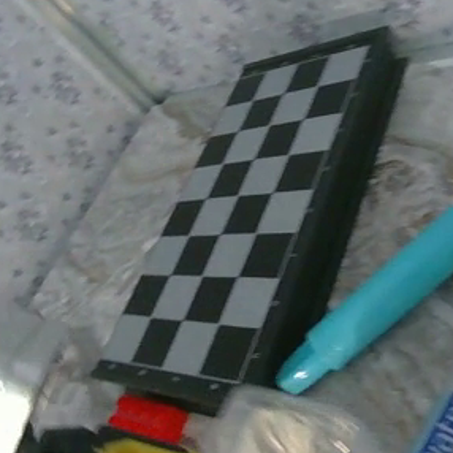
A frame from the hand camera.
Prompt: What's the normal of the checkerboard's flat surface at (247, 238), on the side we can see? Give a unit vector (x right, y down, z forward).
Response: x=-0.60, y=-0.55, z=-0.58

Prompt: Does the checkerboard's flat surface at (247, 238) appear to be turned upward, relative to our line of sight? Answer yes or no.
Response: Yes.

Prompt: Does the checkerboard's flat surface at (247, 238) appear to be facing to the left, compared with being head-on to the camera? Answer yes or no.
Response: Yes.

